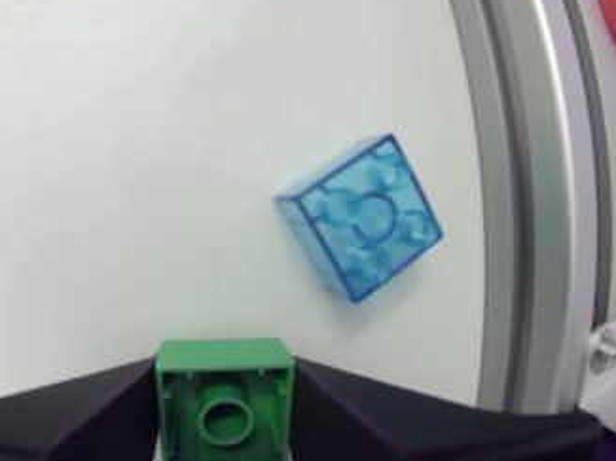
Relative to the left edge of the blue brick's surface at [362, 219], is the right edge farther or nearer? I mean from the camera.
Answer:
farther
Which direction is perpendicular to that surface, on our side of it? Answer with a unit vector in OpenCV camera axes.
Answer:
x=0.27, y=0.04, z=-0.96
